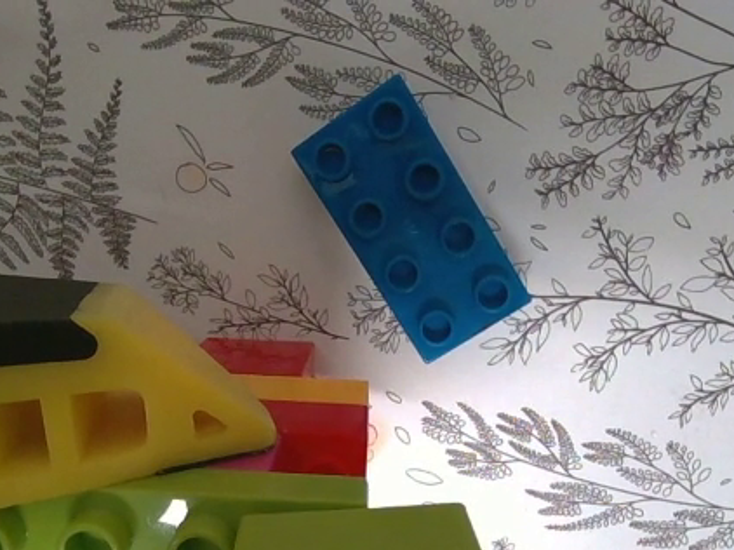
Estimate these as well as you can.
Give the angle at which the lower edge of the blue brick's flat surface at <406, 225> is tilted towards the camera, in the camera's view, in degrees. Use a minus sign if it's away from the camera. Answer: -1
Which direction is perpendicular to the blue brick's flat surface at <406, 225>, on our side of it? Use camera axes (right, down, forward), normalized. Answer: (-0.03, 0.09, -1.00)
